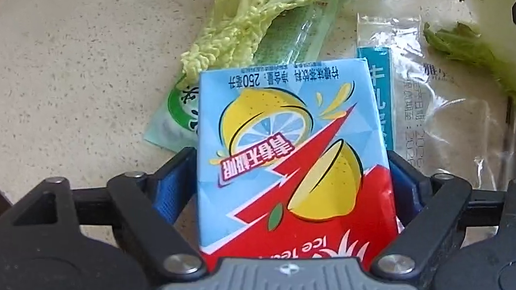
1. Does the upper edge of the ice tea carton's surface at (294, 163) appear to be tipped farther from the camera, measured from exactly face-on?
Yes
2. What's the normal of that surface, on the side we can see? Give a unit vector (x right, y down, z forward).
x=-0.11, y=-0.31, z=-0.94
